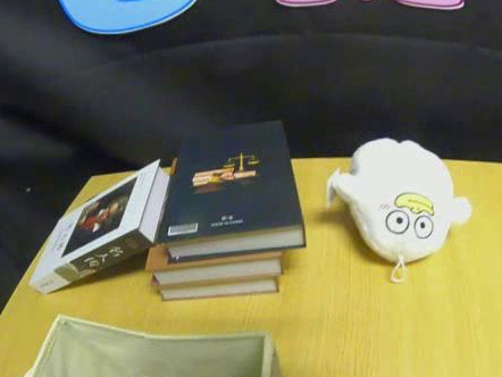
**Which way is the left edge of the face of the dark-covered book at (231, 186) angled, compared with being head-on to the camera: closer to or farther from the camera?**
Farther.

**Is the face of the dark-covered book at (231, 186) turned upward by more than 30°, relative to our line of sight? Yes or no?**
Yes.

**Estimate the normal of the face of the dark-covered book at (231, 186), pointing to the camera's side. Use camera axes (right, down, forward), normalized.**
[-0.18, -0.78, -0.59]

